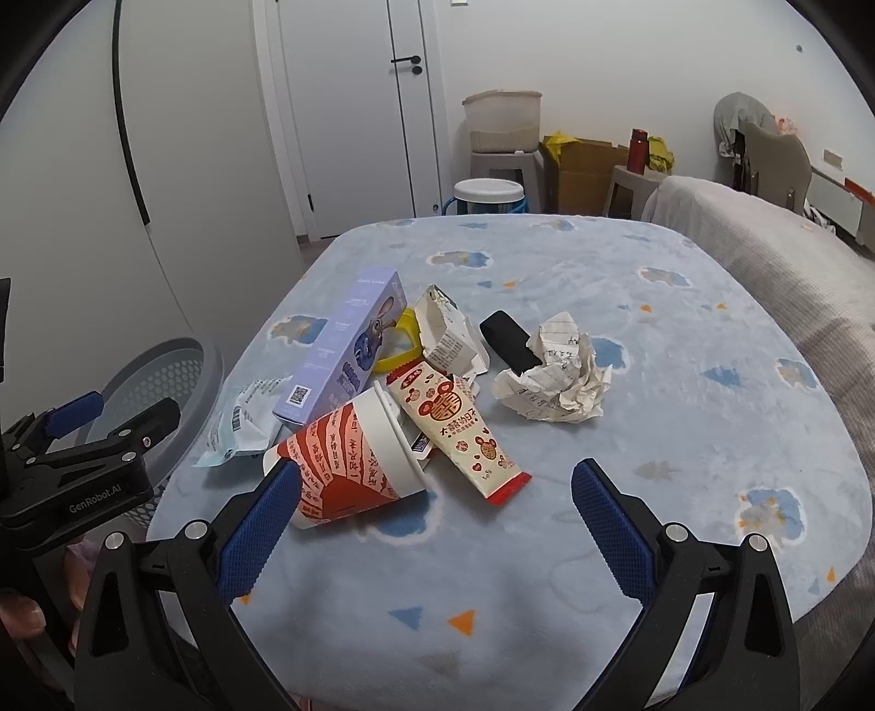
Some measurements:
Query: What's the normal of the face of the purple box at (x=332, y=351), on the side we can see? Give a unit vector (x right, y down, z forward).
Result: (-0.15, -0.60, -0.78)
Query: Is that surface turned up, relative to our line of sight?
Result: Yes
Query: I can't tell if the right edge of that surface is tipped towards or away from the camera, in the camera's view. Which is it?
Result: Towards the camera
